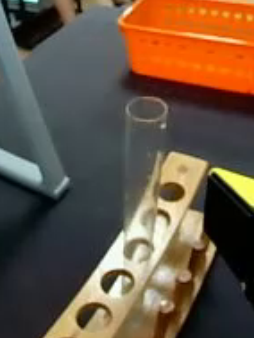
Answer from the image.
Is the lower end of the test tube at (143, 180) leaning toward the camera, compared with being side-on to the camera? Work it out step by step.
Ends: lower (136, 262); upper (148, 97)
Axis, upper to lower (right, down, forward): [-0.01, 0.69, 0.72]
Result: nope
